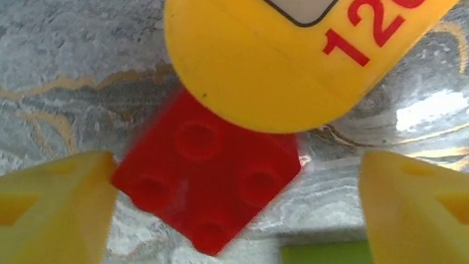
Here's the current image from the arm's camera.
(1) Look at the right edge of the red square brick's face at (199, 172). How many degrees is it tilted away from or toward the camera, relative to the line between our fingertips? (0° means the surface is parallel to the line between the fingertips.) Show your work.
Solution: Normal (right, down, forward): (-0.01, 0.48, -0.88)
Line between the fingertips: (1.00, 0.00, -0.01)
Result: 0 degrees
